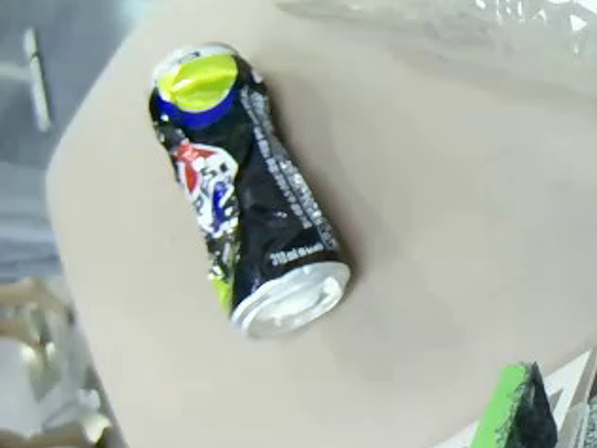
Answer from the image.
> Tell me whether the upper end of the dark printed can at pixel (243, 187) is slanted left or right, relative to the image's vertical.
Left
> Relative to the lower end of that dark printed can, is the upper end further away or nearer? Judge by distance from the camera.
Further away
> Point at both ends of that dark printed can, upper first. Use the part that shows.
(185, 48) and (310, 322)
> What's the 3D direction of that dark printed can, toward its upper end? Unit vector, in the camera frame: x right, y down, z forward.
[-0.42, -0.79, 0.44]
